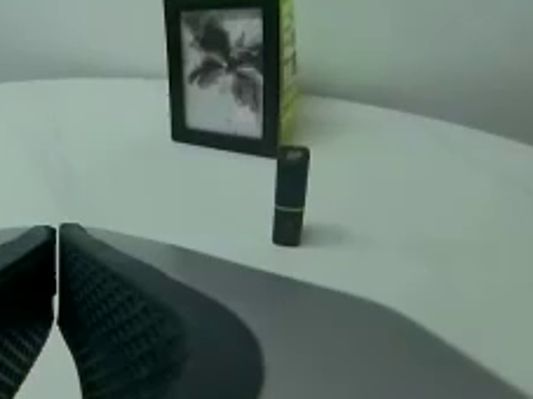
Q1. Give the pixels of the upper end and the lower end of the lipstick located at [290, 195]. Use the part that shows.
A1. [294, 146] and [284, 246]

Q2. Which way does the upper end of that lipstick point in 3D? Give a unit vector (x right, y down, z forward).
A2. [0.06, -0.78, -0.62]

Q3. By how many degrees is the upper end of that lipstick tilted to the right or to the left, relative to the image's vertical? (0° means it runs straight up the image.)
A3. 6 degrees right

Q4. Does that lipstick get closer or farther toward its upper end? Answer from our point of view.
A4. closer

